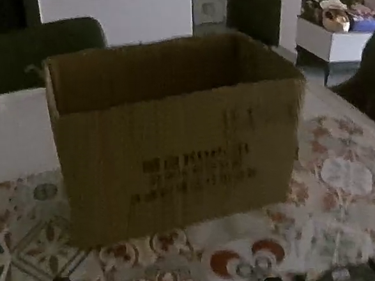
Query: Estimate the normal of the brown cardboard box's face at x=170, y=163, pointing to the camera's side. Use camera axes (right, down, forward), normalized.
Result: (0.33, 0.52, -0.78)
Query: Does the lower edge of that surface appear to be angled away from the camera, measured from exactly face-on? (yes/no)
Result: Yes
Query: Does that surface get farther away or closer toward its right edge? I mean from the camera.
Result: Farther away
